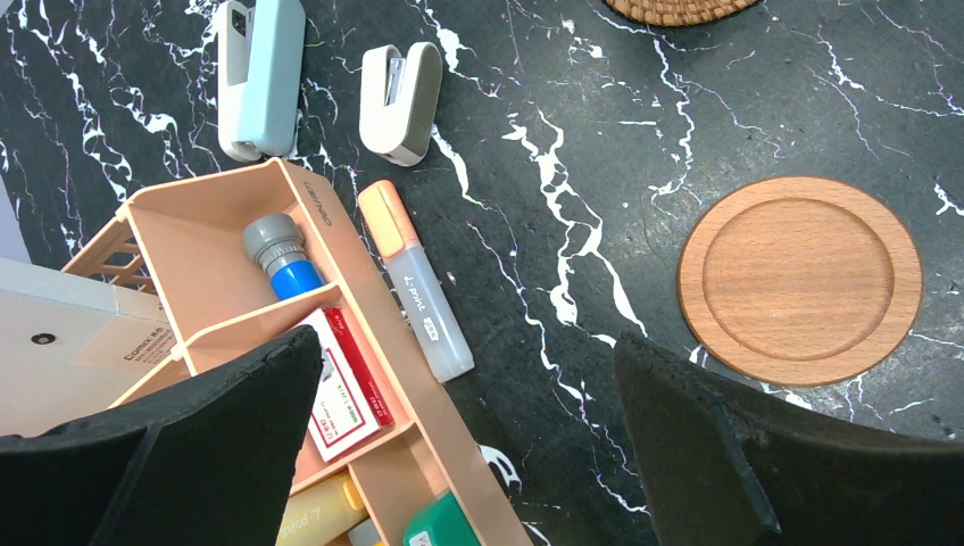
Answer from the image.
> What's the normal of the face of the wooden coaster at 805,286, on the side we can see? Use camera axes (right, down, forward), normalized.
x=-0.34, y=-0.07, z=-0.94
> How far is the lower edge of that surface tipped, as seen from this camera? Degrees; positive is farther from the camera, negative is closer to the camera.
-2
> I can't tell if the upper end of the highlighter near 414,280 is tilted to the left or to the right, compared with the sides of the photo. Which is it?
left
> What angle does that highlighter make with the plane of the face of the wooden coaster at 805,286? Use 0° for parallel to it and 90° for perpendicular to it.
1 deg
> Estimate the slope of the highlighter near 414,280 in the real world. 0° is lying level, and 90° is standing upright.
2 deg
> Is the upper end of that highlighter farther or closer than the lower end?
farther
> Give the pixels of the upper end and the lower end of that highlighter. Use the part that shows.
371,184 and 457,375
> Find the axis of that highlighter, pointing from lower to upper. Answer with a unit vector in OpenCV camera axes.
x=-0.42, y=-0.89, z=0.19
